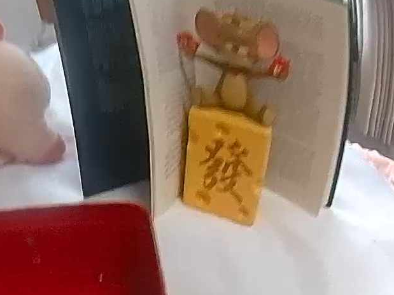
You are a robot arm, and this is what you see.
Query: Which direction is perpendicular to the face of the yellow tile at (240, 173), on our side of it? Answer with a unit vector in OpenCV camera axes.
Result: x=-0.16, y=0.29, z=-0.94
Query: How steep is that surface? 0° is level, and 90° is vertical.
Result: 83°.
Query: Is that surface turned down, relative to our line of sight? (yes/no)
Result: Yes.
